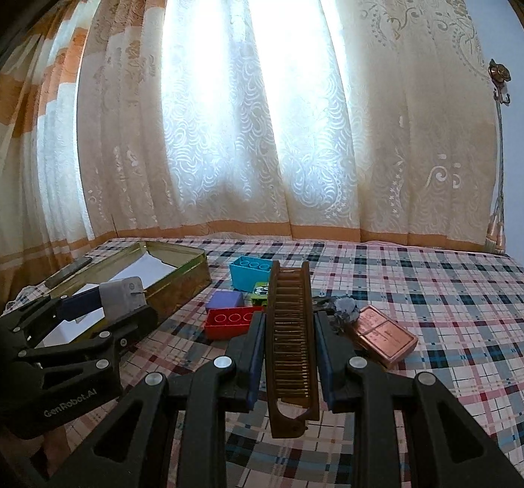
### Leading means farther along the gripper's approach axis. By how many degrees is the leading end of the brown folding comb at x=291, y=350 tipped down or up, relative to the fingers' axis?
32° up.

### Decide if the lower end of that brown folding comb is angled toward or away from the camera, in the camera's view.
Toward.

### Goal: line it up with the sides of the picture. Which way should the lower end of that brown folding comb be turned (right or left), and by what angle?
Turn it 4° left.

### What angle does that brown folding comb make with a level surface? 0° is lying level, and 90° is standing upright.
22°.

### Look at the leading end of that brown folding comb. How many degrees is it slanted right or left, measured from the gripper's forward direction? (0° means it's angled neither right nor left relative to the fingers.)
4° left.

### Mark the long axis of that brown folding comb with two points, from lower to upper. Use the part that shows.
x=298, y=438 and x=284, y=261

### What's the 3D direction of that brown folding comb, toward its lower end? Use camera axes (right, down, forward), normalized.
[-0.02, 0.68, -0.73]

